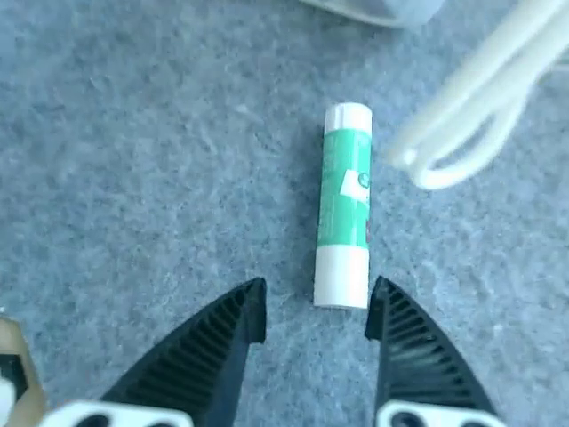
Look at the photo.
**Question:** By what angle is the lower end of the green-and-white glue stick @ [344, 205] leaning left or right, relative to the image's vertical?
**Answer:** Left by 1°

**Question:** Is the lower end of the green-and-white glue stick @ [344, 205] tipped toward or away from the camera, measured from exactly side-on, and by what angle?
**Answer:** Toward the camera by 20°

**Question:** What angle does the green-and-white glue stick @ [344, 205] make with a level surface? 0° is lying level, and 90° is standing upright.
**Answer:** 0°

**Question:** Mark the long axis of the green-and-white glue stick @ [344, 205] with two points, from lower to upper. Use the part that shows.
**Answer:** [343, 307] and [346, 102]

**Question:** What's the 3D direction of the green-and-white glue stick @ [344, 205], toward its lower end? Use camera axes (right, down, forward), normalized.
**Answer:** [-0.06, 0.95, -0.30]

